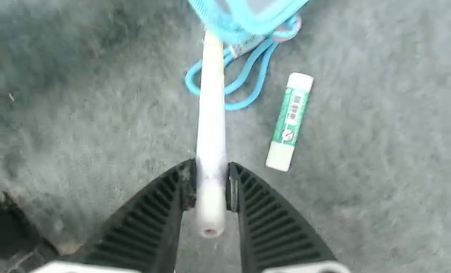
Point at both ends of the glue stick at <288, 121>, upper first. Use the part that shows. <302, 73> and <275, 169>
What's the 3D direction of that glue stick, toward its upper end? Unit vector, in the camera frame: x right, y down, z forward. x=0.28, y=-0.96, z=-0.03
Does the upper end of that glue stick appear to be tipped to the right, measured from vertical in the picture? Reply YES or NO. YES
